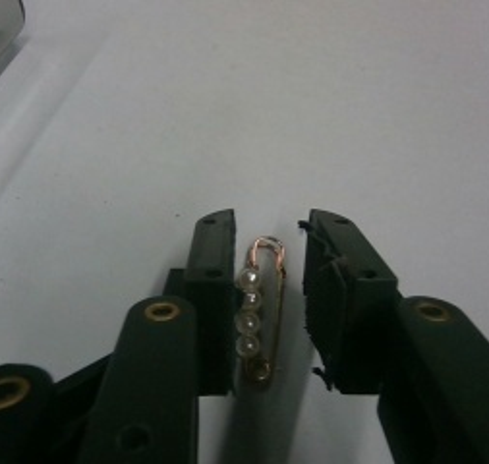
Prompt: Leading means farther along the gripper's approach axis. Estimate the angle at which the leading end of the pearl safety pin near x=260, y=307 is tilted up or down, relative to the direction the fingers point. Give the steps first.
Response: Ends: upper x=267, y=236; lower x=253, y=382
Axis, lower to upper (right, down, forward): x=0.11, y=-0.87, z=0.49
Fingers: x=-0.03, y=-0.30, z=0.95
Result: 43° up

